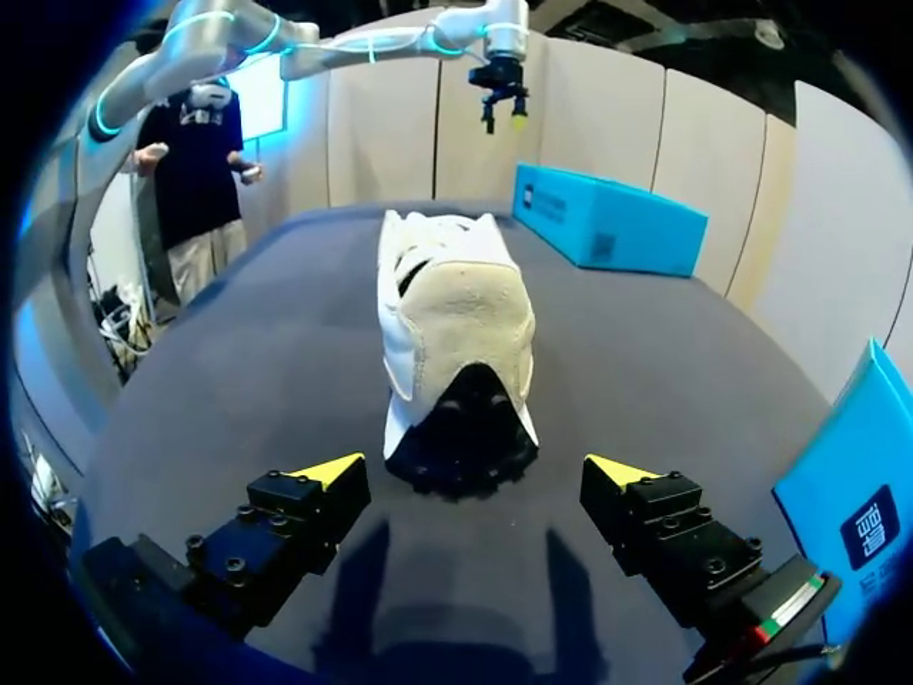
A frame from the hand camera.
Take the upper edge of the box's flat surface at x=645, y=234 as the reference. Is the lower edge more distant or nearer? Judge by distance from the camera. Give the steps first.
Normal (right, down, forward): x=0.15, y=0.59, z=-0.79
Result: More distant.

